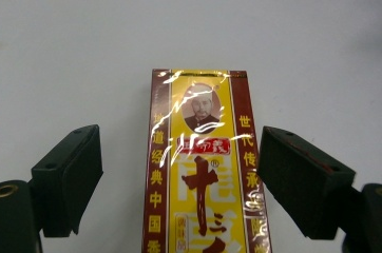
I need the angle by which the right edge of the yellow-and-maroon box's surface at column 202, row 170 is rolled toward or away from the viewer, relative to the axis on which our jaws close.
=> Toward the viewer by 1°.
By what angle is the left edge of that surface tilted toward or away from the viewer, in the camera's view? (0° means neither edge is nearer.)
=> Toward the viewer by 10°.
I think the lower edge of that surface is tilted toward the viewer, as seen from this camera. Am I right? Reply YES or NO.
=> YES
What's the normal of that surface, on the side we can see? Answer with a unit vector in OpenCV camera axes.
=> x=0.12, y=-0.42, z=-0.90
